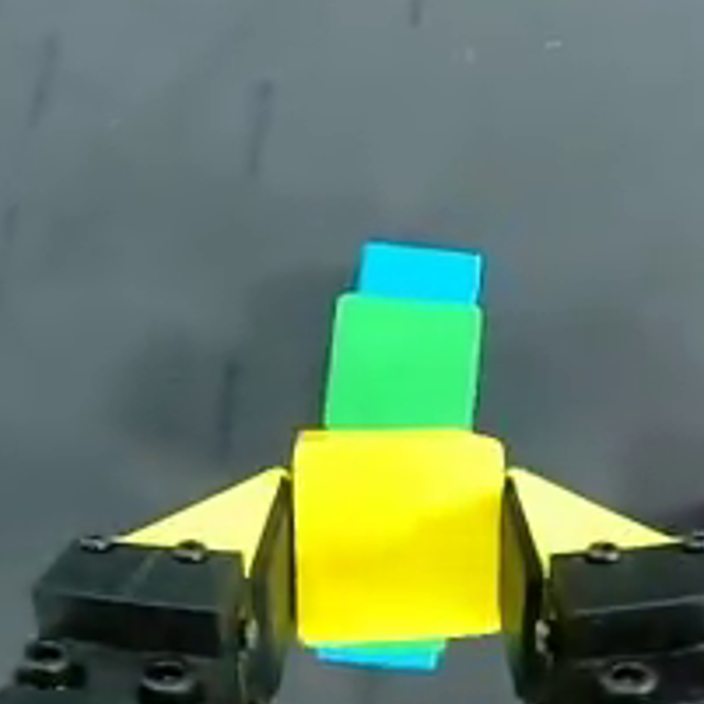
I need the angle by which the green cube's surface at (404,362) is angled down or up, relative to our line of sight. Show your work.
Normal (right, down, forward): (-0.10, -0.10, -0.99)
Result: Up by 5°
